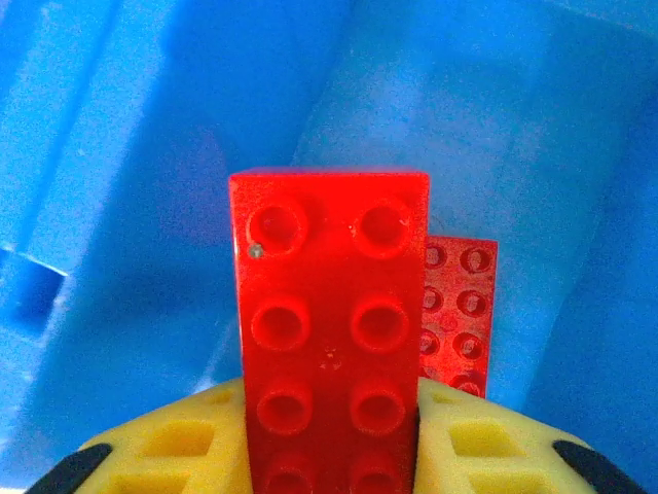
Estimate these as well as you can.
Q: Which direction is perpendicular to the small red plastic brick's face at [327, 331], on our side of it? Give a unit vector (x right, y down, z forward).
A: (0.01, 0.19, -0.98)
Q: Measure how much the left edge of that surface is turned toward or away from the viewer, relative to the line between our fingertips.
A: toward the viewer by 1 deg
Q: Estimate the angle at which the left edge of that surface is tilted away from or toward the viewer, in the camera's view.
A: toward the viewer by 1 deg
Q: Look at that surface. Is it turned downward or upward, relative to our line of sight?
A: downward
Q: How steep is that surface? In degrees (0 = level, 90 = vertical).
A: 14 deg
